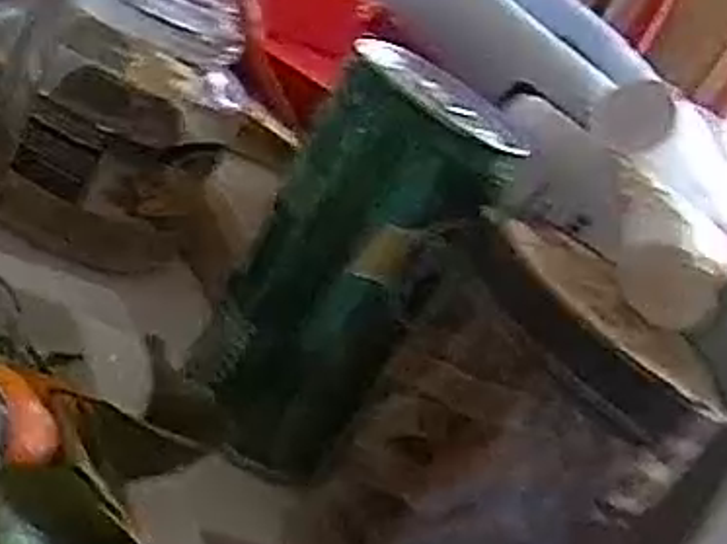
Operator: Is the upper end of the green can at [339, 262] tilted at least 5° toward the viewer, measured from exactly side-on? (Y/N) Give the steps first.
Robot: Ends: upper [433, 66]; lower [238, 459]
Axis, lower to upper (right, down, forward): (0.47, -0.84, -0.26)
Result: Y
